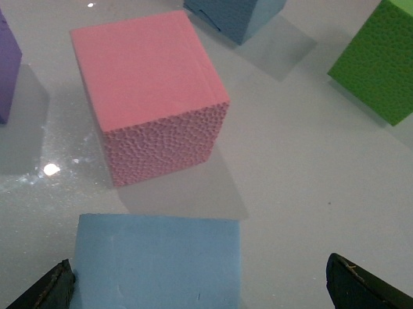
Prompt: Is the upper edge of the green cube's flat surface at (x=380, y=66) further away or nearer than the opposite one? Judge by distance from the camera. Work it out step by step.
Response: Normal (right, down, forward): [-0.69, 0.58, -0.43]
Result: Nearer

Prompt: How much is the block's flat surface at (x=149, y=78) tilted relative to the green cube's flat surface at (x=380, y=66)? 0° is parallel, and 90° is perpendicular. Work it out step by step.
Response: Normal (right, down, forward): [0.18, -0.49, -0.85]
Other normal: [-0.69, 0.58, -0.43]
Result: 87 degrees

